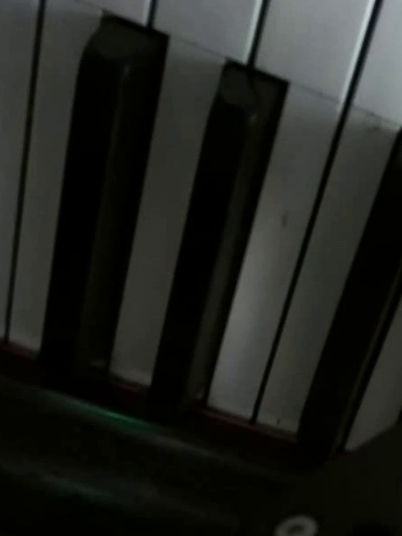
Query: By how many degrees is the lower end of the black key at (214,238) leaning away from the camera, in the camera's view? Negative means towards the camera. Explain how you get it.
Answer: Ends: lower (170,410); upper (257,70)
Axis, upper to lower (right, down, forward): [-0.19, 0.83, 0.53]
Result: 31
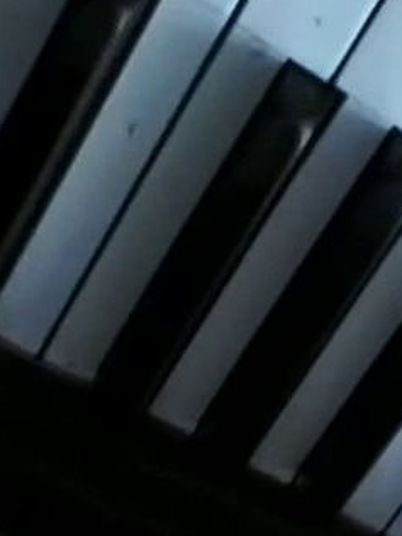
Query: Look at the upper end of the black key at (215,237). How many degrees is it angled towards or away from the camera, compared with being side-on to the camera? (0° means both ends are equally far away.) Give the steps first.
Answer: Ends: upper (313,74); lower (115,402)
Axis, lower to upper (right, down, forward): [0.45, -0.76, -0.47]
Result: 28 degrees towards the camera
